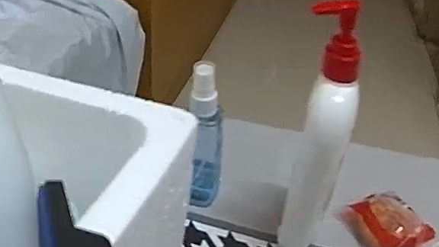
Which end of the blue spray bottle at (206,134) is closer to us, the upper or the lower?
upper

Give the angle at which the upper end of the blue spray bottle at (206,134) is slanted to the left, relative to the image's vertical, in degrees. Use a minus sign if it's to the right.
1

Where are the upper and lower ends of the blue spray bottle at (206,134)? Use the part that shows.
(203,61) and (206,206)

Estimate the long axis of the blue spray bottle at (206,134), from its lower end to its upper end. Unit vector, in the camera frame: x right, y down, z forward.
(-0.02, -0.85, -0.52)

